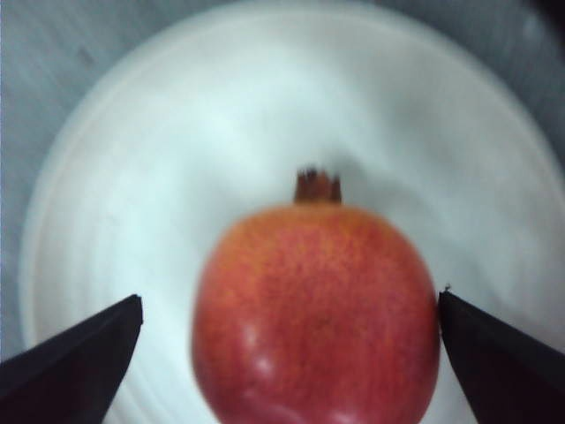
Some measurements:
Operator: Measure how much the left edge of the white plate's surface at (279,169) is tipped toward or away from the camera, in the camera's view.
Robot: away by 6 deg
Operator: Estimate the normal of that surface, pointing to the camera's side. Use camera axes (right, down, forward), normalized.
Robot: [-0.10, -0.01, -0.99]
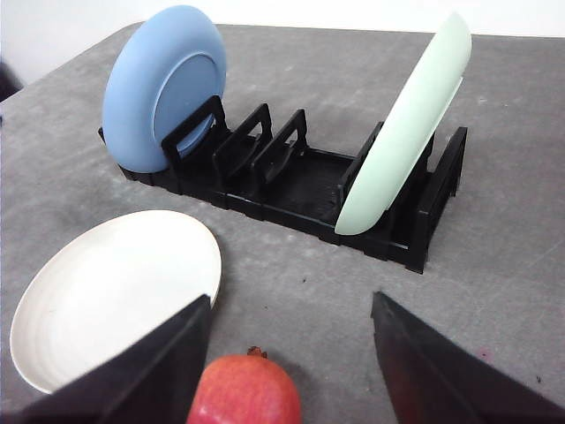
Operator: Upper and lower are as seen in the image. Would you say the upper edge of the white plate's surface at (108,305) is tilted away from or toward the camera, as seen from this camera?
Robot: away
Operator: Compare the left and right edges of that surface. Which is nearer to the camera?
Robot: right
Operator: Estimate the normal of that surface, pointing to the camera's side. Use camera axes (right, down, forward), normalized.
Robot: [-0.19, -0.69, -0.70]
